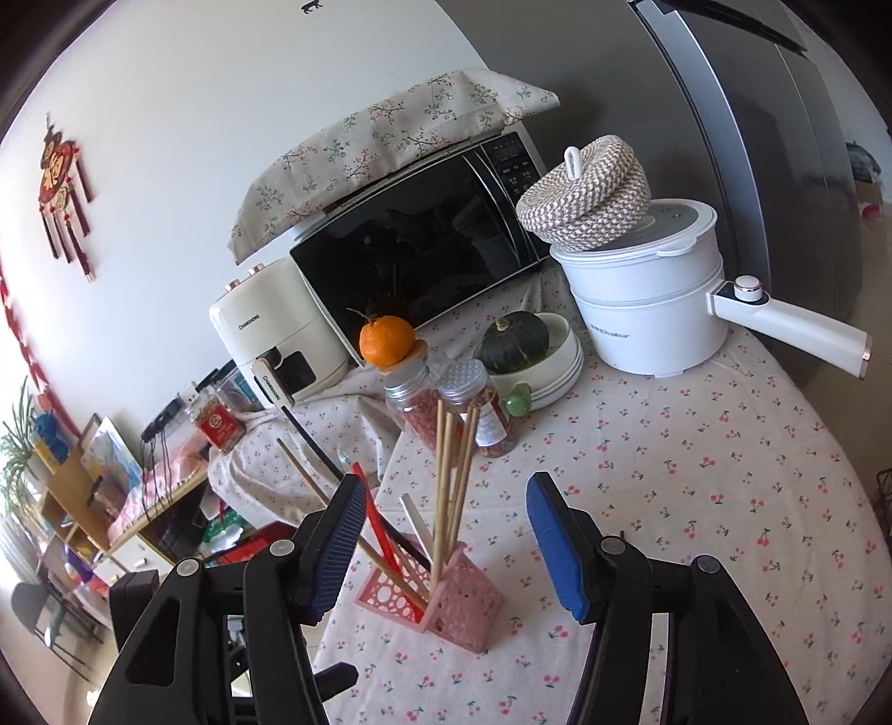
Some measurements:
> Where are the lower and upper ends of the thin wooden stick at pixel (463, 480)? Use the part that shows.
(449, 552) and (475, 406)
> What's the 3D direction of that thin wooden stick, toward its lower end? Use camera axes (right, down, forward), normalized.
(-0.13, 0.98, 0.17)
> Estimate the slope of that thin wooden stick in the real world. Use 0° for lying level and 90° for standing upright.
50 degrees
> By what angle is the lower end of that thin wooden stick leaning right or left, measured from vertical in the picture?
10 degrees left
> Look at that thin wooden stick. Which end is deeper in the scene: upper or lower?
the lower end
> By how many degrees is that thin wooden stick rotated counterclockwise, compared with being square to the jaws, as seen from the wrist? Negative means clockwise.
-8
